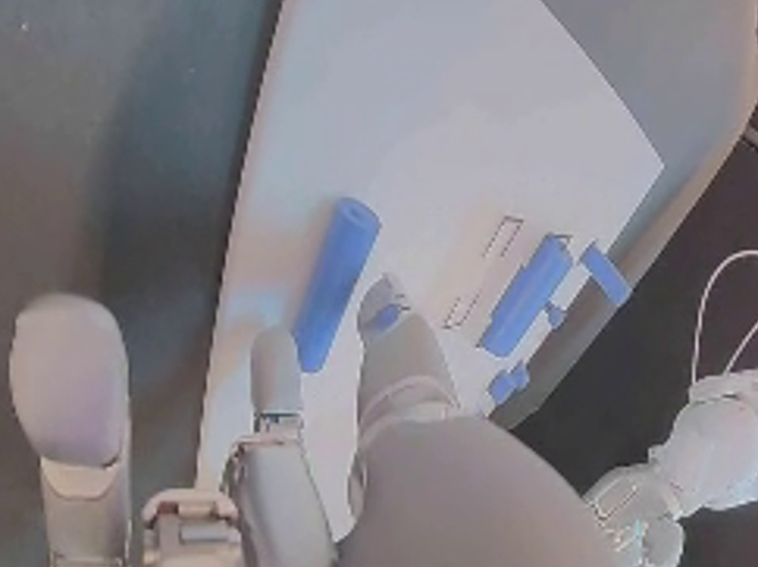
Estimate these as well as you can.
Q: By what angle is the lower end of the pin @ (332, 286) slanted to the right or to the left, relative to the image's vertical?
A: To the left by 19 degrees
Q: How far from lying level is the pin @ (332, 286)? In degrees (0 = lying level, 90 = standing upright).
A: 2 degrees
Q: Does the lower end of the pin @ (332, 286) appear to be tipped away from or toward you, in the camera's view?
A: Away from me
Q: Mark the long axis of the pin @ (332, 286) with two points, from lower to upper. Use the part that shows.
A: (304, 369) and (362, 204)
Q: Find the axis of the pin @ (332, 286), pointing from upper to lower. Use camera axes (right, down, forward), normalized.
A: [-0.41, 0.78, 0.48]
